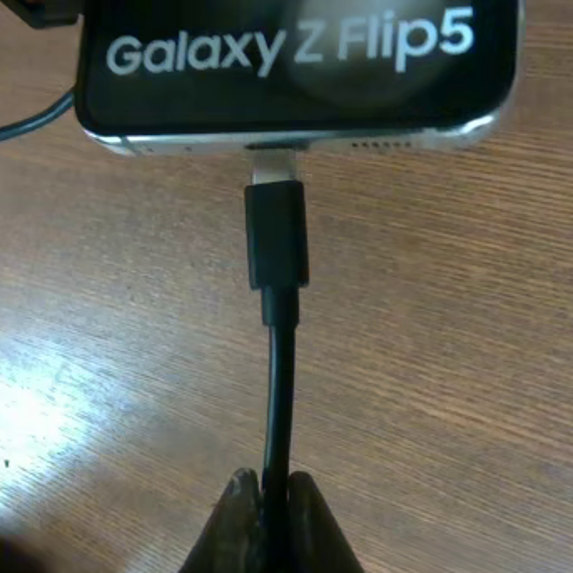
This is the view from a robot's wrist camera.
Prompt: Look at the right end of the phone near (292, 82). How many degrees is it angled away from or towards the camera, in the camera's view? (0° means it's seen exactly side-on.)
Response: 18° towards

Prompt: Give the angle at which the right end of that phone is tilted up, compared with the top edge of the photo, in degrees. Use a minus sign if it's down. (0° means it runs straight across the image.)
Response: 1

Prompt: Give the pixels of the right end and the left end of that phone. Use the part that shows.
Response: (517, 81) and (72, 86)

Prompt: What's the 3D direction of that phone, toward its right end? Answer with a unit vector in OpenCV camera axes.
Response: [0.96, 0.09, -0.26]

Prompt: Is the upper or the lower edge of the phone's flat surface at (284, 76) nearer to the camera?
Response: lower

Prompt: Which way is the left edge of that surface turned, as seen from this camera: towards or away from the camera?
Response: away

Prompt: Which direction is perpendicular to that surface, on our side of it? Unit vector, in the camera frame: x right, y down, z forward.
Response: [-0.25, -0.13, -0.96]

